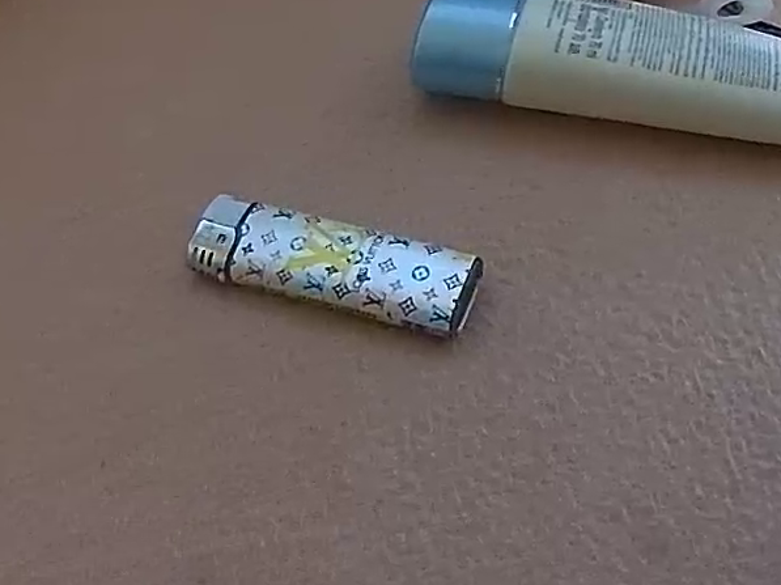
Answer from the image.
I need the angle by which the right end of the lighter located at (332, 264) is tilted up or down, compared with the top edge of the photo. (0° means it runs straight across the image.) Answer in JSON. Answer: {"direction": "down", "degrees": 15}
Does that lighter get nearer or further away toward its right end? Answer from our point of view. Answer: Nearer.
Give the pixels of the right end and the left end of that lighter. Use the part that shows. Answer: (472, 303) and (193, 227)
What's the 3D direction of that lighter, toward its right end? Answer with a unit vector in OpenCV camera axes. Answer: [0.91, 0.25, -0.34]
